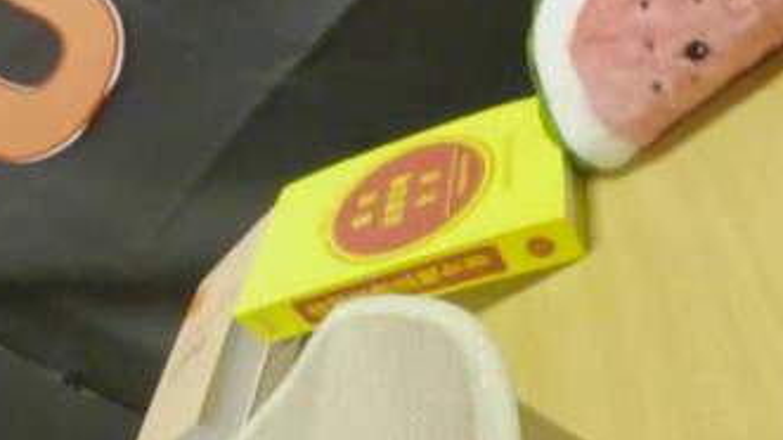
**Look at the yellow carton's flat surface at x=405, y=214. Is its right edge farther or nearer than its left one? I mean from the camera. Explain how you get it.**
Normal (right, down, forward): x=-0.52, y=-0.64, z=-0.56
Result: nearer

